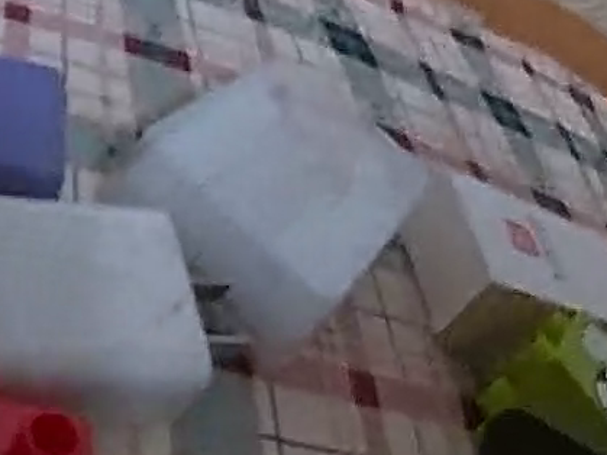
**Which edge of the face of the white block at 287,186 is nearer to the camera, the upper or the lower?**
the lower edge

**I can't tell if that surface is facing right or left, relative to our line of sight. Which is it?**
right

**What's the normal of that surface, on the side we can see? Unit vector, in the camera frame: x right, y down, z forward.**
(0.56, -0.68, -0.47)

